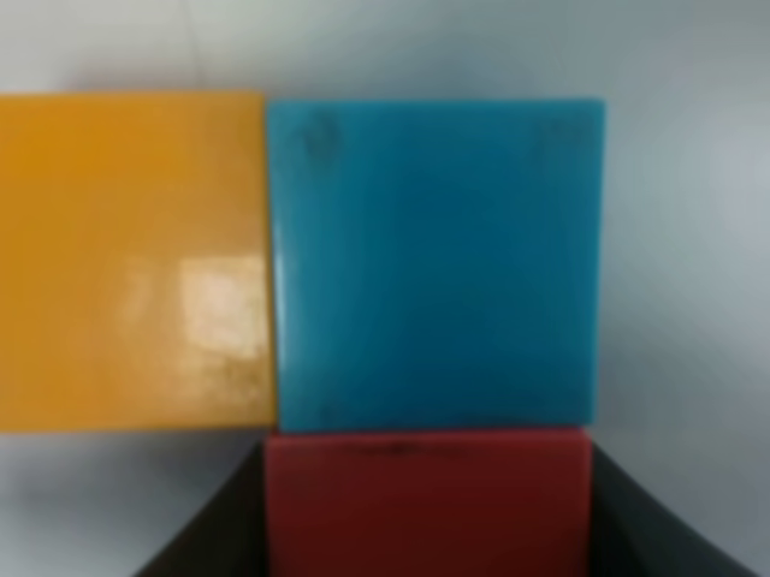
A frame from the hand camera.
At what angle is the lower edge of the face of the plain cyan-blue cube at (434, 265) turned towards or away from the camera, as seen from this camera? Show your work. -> Normal (right, down, forward): x=0.05, y=0.09, z=-1.00
Result: Away from the camera by 3 degrees
